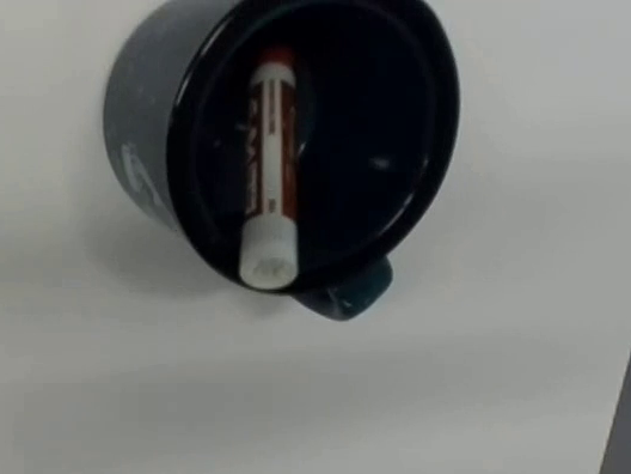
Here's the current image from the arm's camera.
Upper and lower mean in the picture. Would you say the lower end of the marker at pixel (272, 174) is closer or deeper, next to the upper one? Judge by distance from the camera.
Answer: Closer.
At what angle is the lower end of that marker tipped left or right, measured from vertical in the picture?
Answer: 2° left.
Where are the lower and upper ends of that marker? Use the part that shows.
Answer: (268, 291) and (276, 48)
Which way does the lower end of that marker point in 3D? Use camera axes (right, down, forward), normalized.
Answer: (0.02, 0.77, -0.64)
